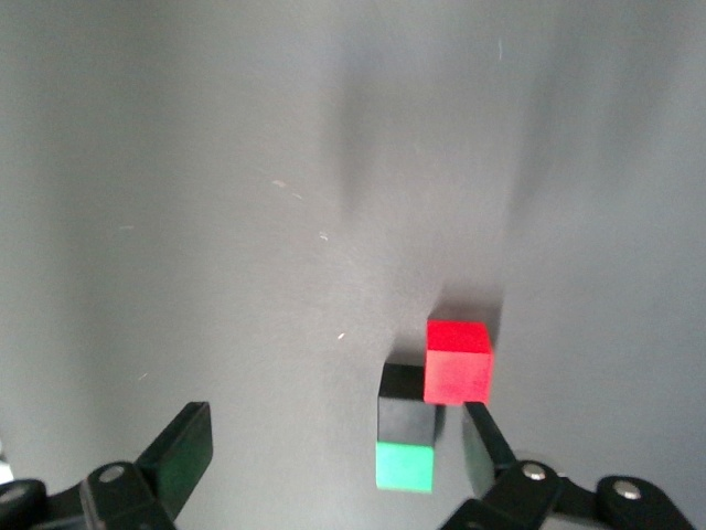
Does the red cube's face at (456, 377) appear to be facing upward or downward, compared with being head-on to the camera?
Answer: Downward
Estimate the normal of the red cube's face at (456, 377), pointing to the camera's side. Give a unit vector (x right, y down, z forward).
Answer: (-0.15, 0.30, -0.94)
